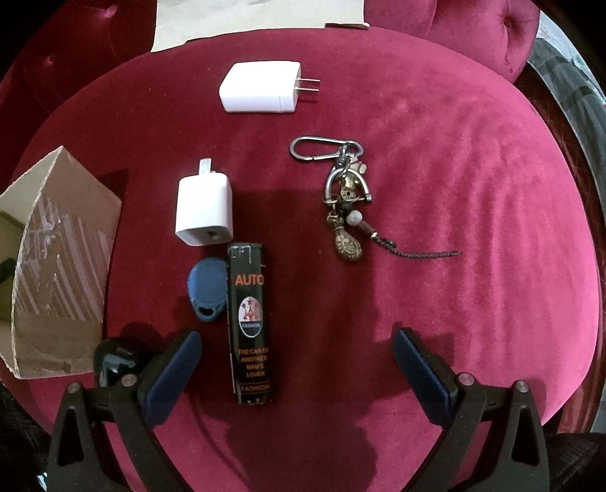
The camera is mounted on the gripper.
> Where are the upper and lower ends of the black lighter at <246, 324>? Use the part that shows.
<244, 243> and <253, 404>
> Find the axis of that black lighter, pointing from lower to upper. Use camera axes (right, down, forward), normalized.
(-0.06, -0.96, 0.26)
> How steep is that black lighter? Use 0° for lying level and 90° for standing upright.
0°
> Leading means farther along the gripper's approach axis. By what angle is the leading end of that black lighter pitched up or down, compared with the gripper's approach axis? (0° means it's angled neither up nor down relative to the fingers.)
64° up
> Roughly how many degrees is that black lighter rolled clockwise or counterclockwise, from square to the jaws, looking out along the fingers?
4° counterclockwise
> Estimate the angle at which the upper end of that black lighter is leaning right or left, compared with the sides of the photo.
3° left
